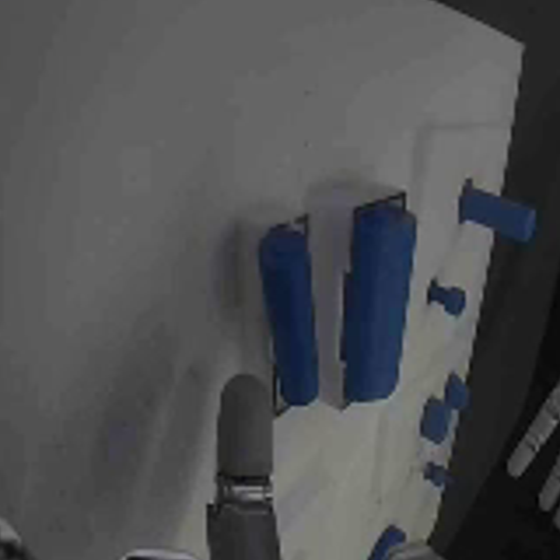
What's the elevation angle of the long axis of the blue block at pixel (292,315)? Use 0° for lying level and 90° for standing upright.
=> 5 degrees
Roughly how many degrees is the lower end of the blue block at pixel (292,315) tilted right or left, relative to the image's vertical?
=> right by 6 degrees
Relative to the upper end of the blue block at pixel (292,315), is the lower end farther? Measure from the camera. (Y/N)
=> Y
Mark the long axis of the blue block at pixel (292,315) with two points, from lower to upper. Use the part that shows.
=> (301,405) and (284,225)
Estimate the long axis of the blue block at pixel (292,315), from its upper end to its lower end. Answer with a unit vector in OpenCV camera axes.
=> (0.11, 0.82, 0.56)
